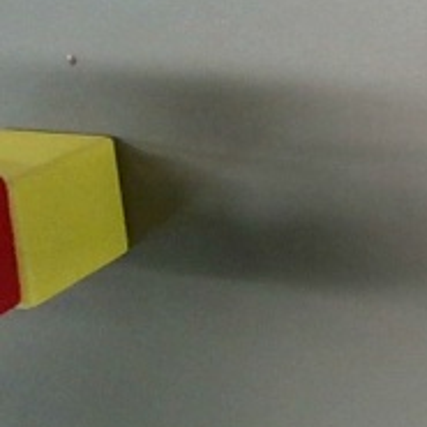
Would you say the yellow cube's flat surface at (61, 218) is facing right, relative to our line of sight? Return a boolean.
True
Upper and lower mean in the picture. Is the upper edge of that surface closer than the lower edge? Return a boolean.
True
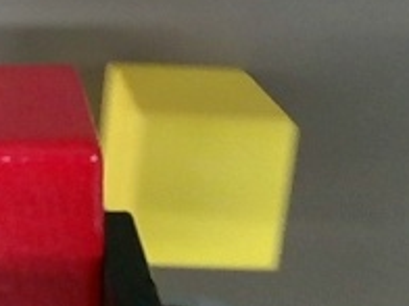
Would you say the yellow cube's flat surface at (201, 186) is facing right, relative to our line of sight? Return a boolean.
True
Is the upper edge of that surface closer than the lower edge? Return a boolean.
True
